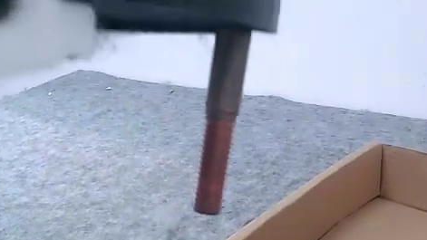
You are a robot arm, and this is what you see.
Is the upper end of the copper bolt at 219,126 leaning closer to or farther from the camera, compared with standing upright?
Farther.

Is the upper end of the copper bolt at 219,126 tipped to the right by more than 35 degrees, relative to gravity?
No.

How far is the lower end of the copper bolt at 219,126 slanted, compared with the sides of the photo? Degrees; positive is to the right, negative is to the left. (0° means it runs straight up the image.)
-8

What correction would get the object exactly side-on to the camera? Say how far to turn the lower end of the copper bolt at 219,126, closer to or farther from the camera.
Turn it closer to the camera by 5 degrees.

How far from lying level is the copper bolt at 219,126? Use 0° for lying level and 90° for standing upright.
67 degrees.

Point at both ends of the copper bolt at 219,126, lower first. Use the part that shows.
207,214 and 233,28

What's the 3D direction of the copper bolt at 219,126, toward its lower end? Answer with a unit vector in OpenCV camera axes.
x=-0.14, y=0.99, z=0.07

